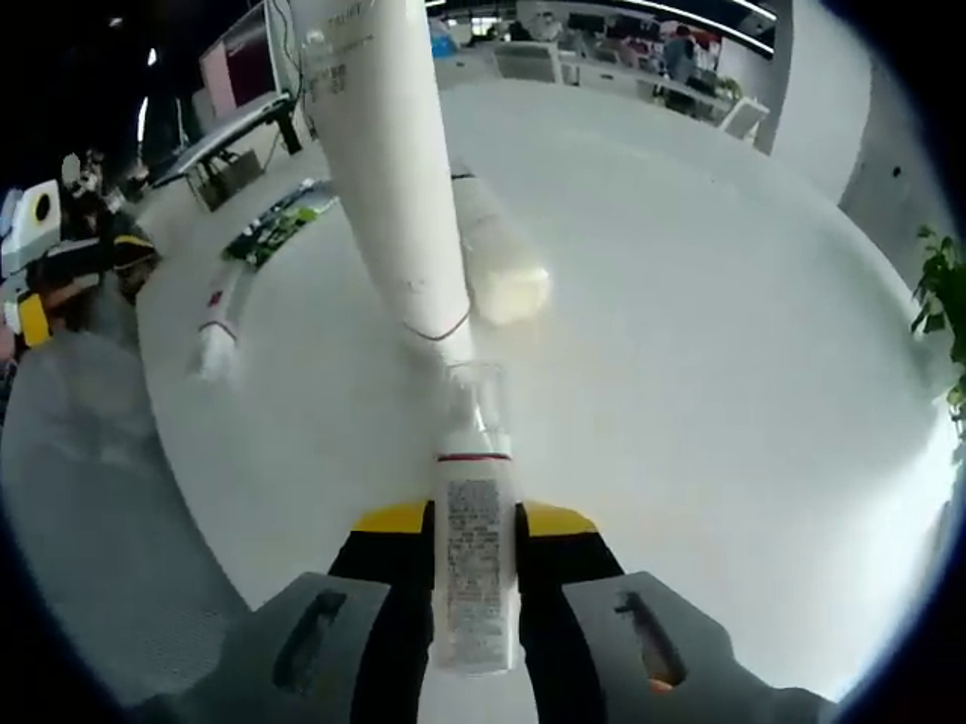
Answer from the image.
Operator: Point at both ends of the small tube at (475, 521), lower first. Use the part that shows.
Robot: (477, 673) and (473, 364)
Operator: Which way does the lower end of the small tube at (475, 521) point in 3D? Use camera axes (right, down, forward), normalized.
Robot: x=0.02, y=0.81, z=-0.59
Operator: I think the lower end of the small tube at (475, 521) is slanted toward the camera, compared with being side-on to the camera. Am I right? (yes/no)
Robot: yes
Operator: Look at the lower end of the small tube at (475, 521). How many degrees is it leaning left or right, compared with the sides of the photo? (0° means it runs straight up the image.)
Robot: 1° right
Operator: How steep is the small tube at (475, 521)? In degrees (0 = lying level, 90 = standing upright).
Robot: 4°
